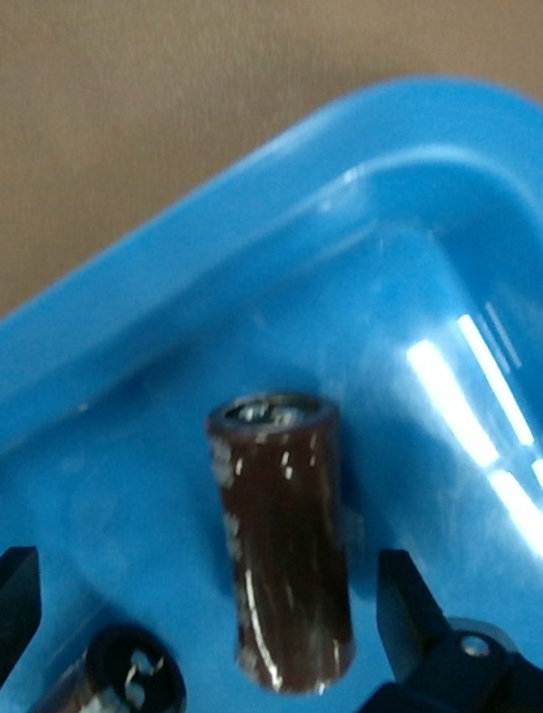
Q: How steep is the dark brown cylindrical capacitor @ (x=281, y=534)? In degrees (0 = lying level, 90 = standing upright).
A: 1°
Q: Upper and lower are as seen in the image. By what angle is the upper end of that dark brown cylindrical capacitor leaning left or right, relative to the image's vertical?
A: 5° left
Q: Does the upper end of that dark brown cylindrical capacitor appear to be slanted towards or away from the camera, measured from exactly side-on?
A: Towards
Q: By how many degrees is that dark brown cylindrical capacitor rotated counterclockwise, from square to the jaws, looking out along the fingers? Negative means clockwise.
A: 4
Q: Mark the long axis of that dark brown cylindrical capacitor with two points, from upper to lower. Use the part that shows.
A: (x=269, y=394) and (x=296, y=693)
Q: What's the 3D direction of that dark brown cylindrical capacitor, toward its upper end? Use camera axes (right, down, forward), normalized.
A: x=-0.09, y=-0.98, z=-0.19
